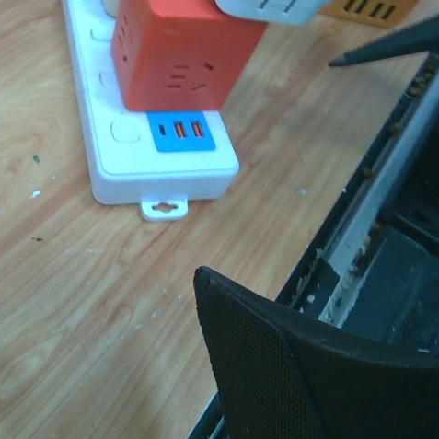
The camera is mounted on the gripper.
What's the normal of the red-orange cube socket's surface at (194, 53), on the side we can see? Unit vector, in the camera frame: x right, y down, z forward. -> (0.25, 0.87, -0.42)
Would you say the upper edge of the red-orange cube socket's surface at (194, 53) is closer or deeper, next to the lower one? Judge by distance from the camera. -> closer
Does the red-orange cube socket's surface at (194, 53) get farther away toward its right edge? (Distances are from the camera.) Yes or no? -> yes
